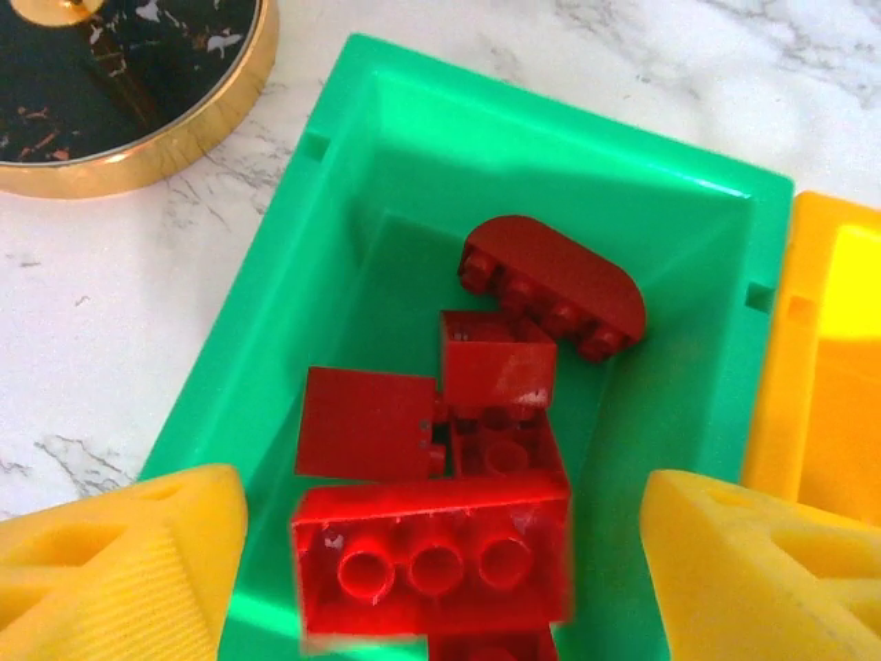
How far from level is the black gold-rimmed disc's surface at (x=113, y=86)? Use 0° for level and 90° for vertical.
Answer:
1°.
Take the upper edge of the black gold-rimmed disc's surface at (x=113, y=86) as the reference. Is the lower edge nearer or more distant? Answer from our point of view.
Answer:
Nearer.
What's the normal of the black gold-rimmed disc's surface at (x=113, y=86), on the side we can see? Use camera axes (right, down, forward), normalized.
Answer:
x=0.07, y=-0.23, z=-0.97
